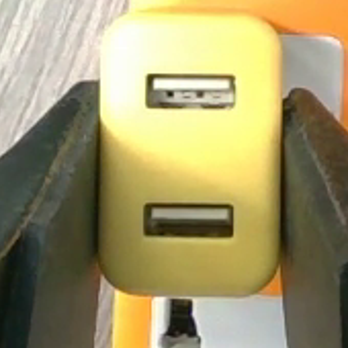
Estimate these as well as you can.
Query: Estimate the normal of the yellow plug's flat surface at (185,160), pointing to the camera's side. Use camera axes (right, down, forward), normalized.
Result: (-0.03, 0.12, -0.99)
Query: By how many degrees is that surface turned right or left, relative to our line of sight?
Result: Left by 1 degree.
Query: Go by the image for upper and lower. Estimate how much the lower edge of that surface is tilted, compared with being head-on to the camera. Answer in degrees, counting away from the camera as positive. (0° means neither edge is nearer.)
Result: 6
